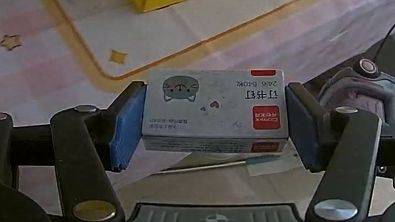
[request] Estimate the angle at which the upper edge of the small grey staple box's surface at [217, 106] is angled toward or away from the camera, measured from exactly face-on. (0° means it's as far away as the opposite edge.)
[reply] Away by 29°.
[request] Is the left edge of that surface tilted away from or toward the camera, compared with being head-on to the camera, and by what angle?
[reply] 0°.
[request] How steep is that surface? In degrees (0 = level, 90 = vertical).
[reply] 18°.
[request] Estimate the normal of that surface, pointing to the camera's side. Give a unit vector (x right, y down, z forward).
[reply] (-0.04, -0.48, -0.88)
